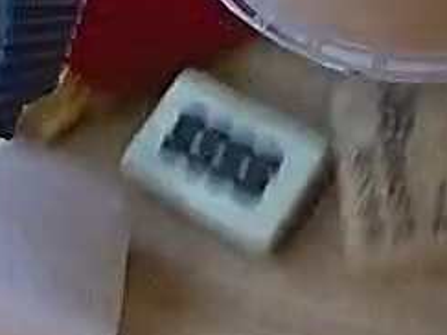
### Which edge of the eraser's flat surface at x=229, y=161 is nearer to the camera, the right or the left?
Right.

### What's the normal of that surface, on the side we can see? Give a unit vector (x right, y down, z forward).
[-0.26, -0.22, -0.94]

